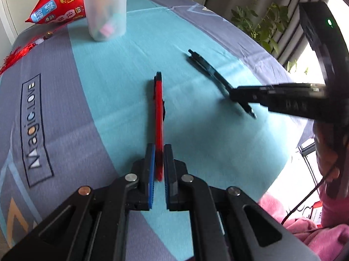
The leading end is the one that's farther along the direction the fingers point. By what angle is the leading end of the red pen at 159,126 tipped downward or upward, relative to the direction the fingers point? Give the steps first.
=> Ends: upper 159,72; lower 159,181
Axis, lower to upper (right, down, forward): (-0.05, -0.92, 0.40)
Fingers: (-0.09, -0.39, 0.92)
Result: Upward by 43 degrees
